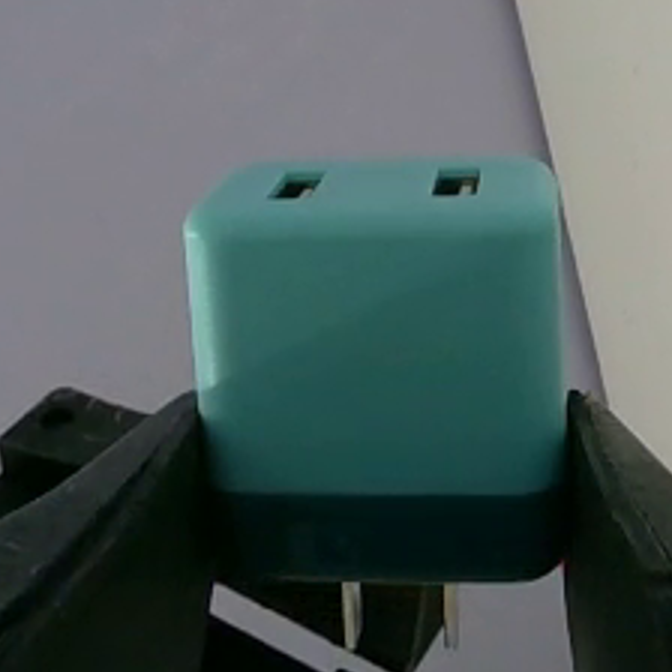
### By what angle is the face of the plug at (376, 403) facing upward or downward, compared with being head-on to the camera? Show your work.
Normal (right, down, forward): [-0.14, 0.32, -0.94]
Result: 22 deg downward.

